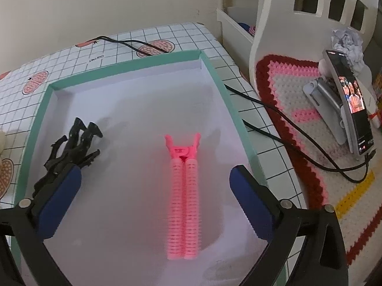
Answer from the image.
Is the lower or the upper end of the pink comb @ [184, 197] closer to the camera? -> The lower end
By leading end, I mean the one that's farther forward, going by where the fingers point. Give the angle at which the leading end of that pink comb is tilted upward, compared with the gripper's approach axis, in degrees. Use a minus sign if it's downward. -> 40
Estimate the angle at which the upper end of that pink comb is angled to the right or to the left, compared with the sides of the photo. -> To the right by 1 degree
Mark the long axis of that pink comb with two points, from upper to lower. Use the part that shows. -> [184, 133] and [181, 259]
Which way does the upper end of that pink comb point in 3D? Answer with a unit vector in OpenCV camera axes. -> (-0.04, -0.90, 0.43)
